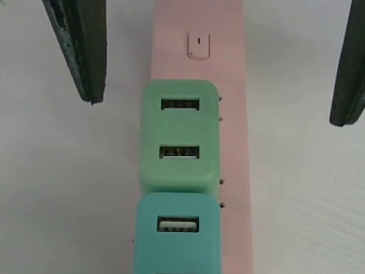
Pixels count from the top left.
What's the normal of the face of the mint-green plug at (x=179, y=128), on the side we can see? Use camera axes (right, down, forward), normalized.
(-0.01, -0.55, -0.83)
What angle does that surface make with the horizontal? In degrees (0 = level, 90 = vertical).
2 deg
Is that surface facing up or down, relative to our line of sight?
Up
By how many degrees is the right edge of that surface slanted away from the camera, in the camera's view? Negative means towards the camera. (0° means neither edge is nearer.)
-1
